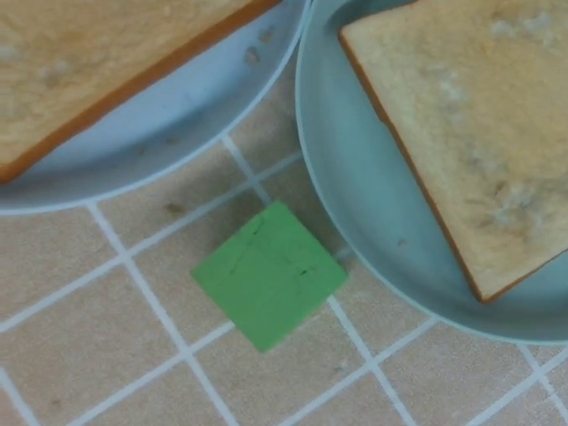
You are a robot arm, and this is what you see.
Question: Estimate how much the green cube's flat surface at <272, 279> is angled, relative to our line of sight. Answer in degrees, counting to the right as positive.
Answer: -3

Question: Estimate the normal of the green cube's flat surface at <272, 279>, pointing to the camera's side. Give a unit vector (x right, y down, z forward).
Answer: (-0.05, -0.09, -1.00)

